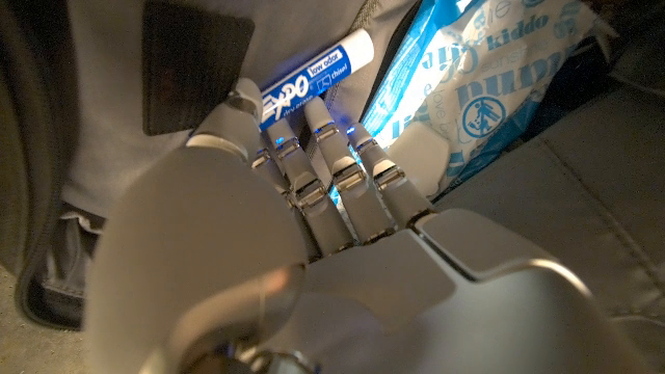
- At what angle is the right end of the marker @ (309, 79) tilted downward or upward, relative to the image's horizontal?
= Upward by 35 degrees
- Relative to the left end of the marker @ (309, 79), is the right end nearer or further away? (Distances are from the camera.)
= Further away
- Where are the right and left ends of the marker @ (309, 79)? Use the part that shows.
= (370, 37) and (254, 117)
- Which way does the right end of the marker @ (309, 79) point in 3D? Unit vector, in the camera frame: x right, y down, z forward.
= x=0.82, y=-0.56, z=0.12
